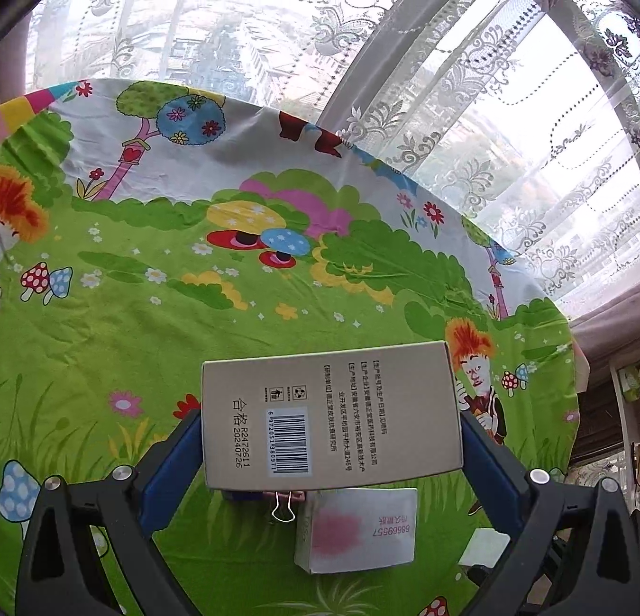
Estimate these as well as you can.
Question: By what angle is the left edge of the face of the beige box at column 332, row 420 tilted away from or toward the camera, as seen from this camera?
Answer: Away by 1°.

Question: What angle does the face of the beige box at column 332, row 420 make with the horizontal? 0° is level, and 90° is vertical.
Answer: 29°.

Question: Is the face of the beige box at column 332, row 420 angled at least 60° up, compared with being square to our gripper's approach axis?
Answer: No.

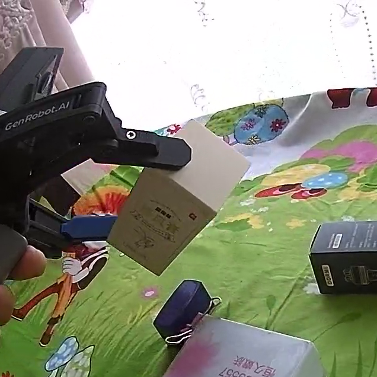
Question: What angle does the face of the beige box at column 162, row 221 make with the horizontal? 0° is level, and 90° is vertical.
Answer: 90°.

